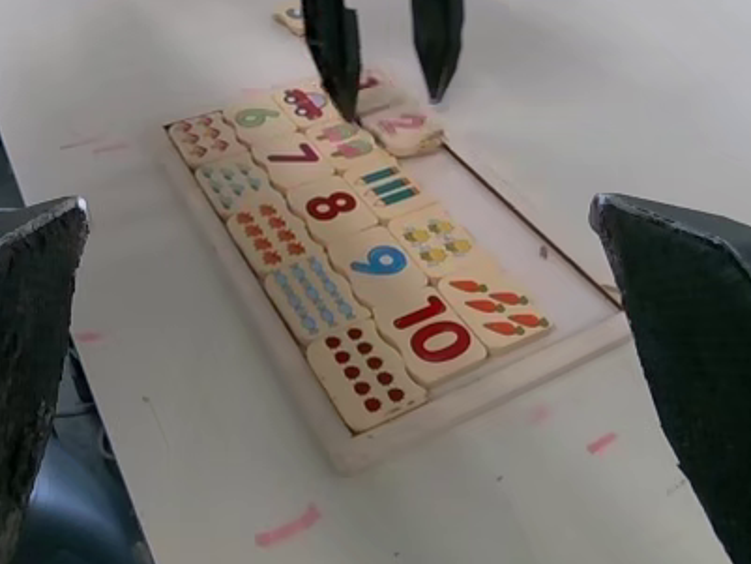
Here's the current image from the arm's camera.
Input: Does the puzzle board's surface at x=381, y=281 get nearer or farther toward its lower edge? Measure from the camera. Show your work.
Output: Normal (right, down, forward): [0.08, -0.65, -0.75]
Result: Nearer.
